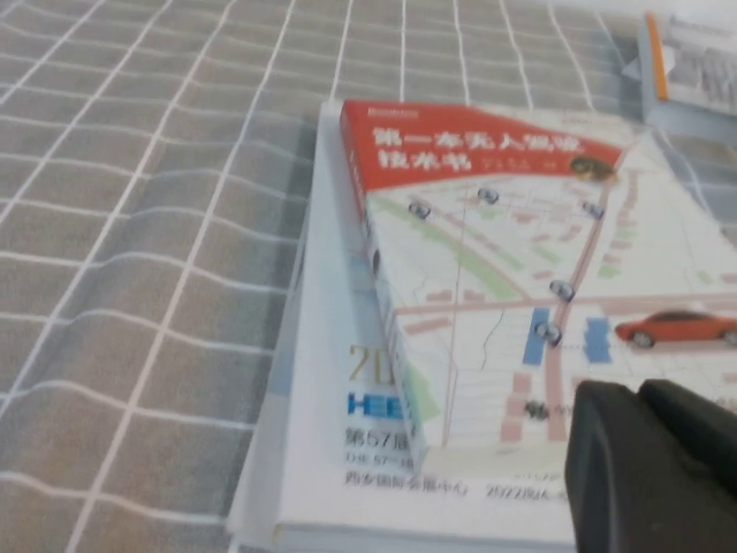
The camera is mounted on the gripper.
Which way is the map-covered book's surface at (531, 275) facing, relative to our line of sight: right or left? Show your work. Normal (right, down, forward): (0.12, -0.75, -0.65)
Result: Right.
